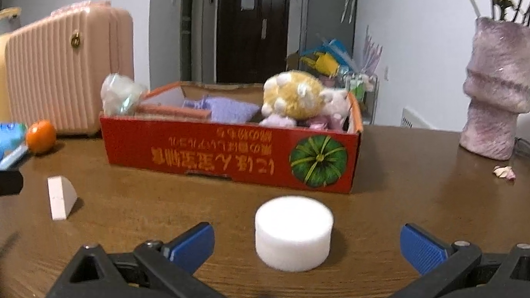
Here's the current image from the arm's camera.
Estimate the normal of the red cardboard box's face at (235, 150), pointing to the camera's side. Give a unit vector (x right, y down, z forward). x=-0.23, y=0.43, z=-0.87
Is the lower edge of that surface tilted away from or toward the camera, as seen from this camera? away
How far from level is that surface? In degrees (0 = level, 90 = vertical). 86°
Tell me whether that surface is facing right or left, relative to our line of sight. left
